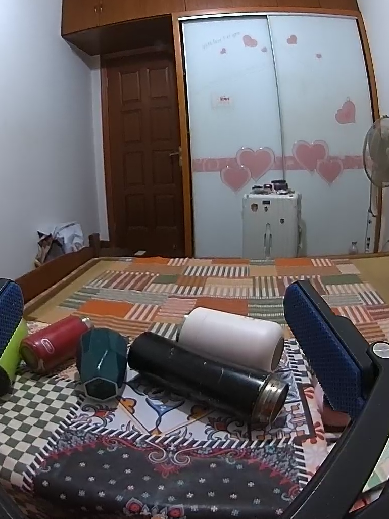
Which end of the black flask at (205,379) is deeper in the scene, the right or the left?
left

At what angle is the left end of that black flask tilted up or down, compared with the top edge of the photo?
22 degrees up

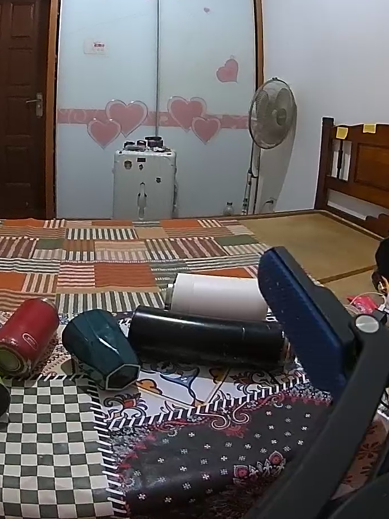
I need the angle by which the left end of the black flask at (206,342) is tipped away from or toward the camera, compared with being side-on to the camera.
2 degrees away

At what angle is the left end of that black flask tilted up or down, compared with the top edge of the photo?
6 degrees up

